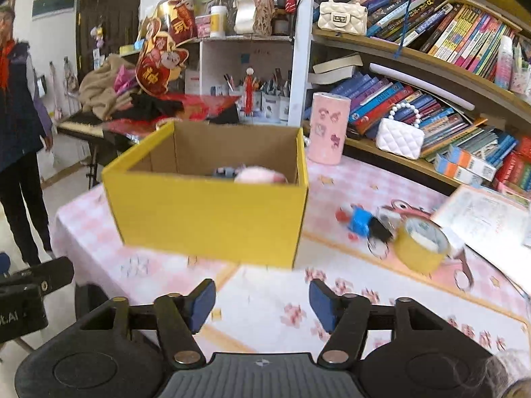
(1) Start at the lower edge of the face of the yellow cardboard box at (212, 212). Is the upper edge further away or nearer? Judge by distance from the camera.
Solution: Nearer.
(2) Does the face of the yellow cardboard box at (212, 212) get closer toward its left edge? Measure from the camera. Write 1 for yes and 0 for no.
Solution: 0
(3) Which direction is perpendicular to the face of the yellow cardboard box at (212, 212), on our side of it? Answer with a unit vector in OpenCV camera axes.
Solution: (-0.10, 0.54, -0.83)
